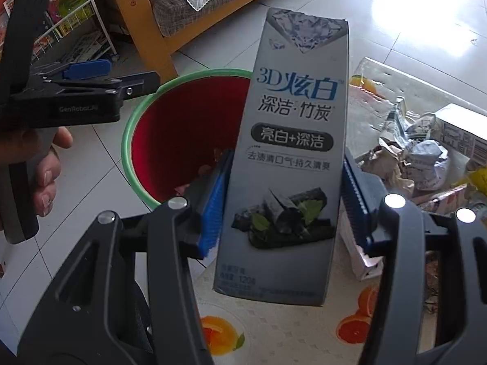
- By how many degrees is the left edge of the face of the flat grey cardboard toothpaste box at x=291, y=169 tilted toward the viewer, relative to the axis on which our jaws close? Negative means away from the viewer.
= 2
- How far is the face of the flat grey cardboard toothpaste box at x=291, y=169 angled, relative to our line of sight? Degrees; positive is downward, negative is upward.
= -7
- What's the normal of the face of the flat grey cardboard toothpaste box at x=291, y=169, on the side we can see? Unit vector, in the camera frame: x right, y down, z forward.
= [-0.12, -0.07, -0.99]
